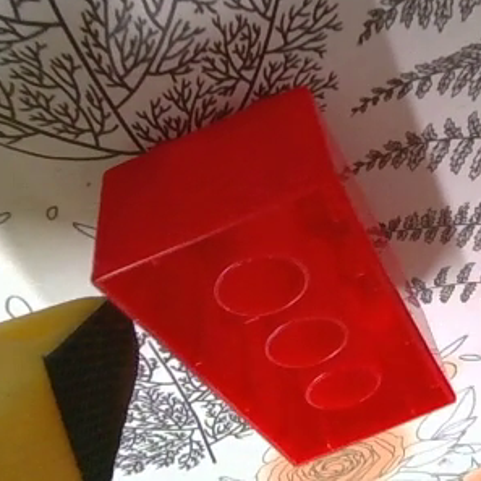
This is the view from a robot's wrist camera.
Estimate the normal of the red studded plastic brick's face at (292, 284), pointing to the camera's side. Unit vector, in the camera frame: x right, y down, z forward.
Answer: [0.12, 0.73, -0.67]
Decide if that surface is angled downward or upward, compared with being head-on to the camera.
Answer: Downward.
